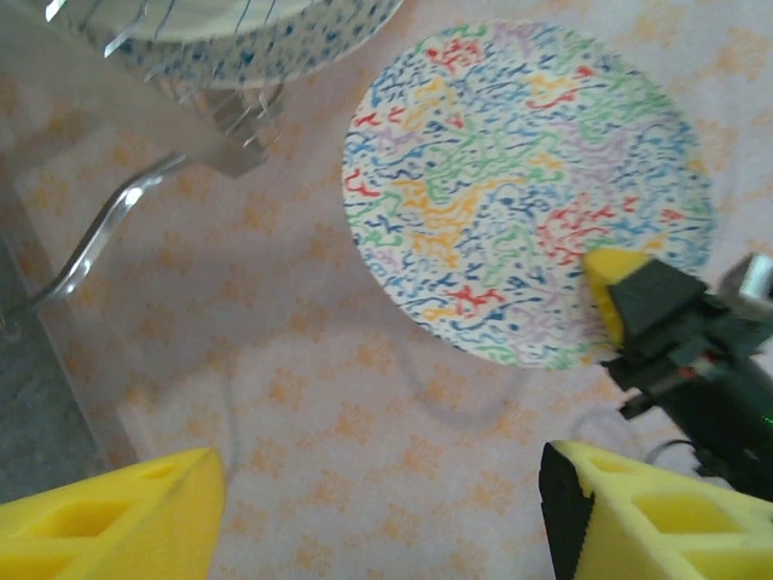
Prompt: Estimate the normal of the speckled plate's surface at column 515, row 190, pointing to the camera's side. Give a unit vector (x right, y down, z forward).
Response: [0.06, -0.22, -0.97]

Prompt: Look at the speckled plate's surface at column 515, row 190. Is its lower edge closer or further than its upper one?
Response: closer

